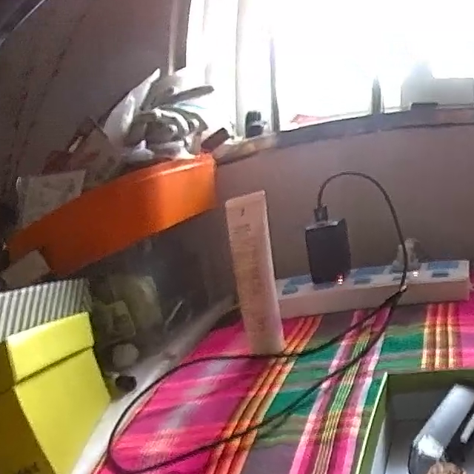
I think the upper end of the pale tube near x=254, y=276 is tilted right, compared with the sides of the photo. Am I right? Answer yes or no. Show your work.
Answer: Ends: upper x=244, y=195; lower x=269, y=356
Result: No.
